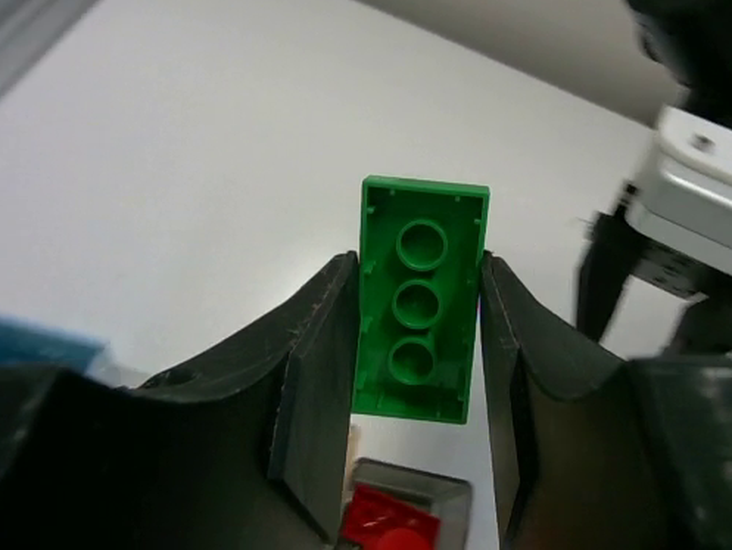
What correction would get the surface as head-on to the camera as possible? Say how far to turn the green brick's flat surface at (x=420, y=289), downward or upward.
Turn it up by 21 deg.

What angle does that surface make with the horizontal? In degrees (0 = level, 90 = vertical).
47 deg.

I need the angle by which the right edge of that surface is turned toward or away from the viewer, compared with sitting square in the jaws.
Toward by 1 deg.

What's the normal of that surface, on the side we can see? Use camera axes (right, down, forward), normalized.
(-0.15, 0.33, -0.93)

